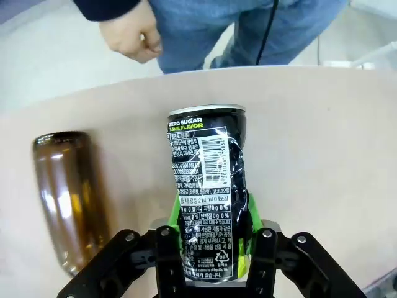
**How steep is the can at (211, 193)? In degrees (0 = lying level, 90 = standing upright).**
1°.

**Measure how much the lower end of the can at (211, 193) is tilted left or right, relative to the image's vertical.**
Right by 1°.

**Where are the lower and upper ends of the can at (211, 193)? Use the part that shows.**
(213, 282) and (208, 104)

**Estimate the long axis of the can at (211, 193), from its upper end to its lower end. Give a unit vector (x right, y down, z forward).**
x=0.03, y=1.00, z=-0.04

